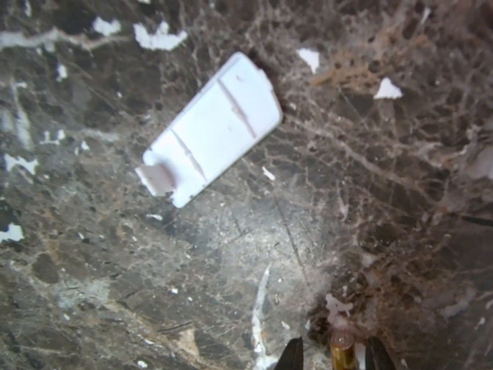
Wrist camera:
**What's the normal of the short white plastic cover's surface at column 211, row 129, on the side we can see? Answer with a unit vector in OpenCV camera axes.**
[-0.47, 0.15, -0.87]

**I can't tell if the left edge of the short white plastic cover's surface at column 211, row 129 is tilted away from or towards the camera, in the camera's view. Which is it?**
away from the camera

